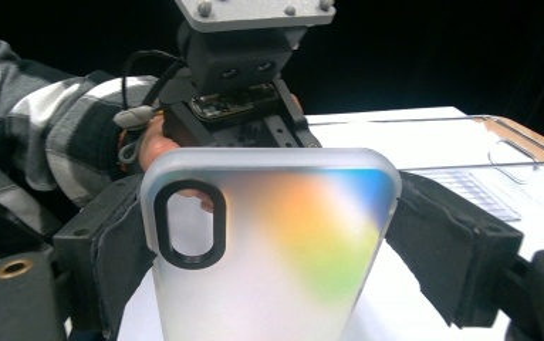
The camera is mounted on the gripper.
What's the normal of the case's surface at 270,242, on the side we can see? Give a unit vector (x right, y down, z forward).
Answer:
x=0.15, y=0.44, z=-0.89
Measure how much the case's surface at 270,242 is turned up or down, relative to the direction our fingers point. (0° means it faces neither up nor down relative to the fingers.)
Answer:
8° down
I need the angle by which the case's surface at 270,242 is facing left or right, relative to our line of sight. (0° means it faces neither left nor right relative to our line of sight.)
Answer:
10° right
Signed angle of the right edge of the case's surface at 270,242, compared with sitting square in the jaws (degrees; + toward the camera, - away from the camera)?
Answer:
-4
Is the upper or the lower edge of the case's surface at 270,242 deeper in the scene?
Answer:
lower
